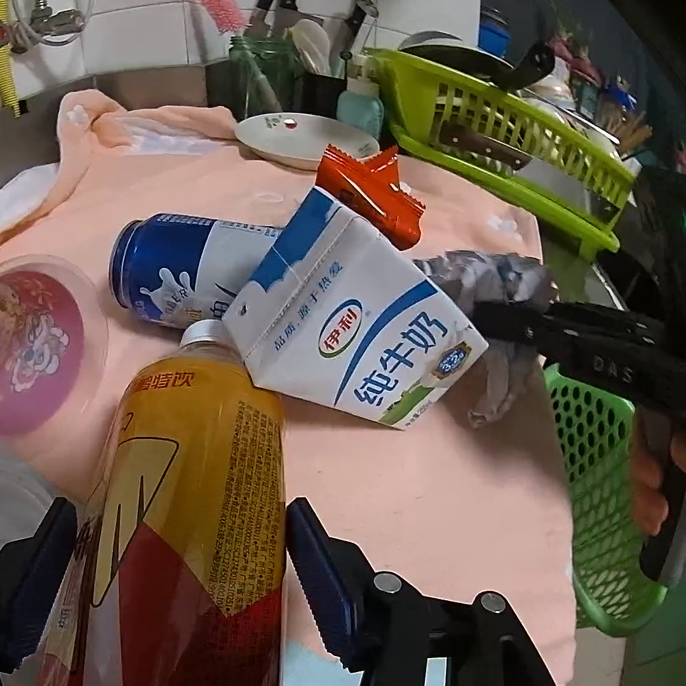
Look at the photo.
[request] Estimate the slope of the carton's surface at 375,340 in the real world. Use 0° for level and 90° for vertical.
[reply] 82 degrees
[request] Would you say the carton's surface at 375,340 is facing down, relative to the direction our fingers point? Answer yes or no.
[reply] yes
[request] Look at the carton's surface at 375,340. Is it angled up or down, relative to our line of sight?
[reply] down
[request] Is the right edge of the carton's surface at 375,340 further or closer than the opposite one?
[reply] further
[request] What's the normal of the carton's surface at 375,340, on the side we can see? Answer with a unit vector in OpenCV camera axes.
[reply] x=0.47, y=0.60, z=-0.64
